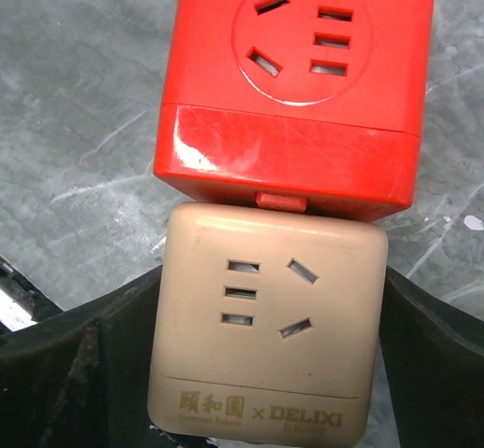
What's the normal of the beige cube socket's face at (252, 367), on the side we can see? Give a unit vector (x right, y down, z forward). x=-0.10, y=0.05, z=-0.99
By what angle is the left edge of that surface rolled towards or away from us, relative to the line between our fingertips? towards by 2 degrees
